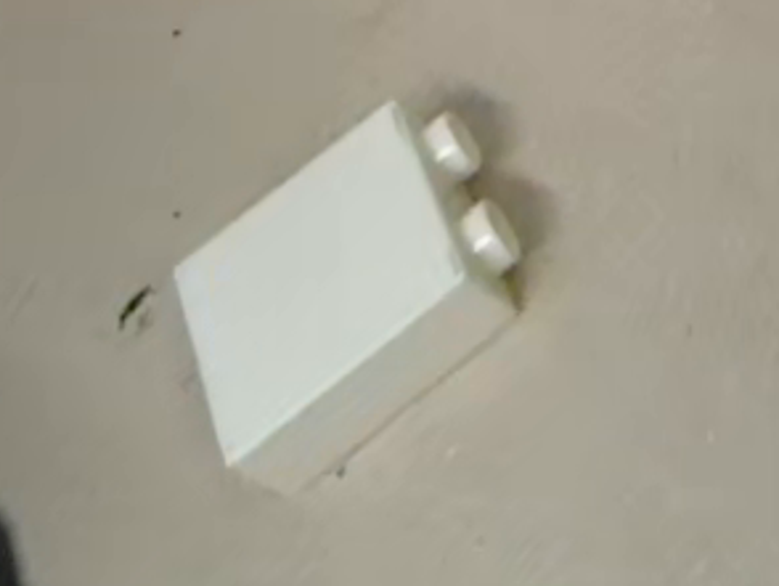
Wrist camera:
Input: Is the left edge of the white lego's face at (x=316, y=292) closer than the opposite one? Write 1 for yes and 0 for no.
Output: 0
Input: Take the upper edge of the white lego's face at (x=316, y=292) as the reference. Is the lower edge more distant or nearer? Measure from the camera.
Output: Nearer
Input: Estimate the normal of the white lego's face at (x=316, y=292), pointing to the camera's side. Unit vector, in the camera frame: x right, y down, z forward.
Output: [-0.53, -0.33, -0.78]
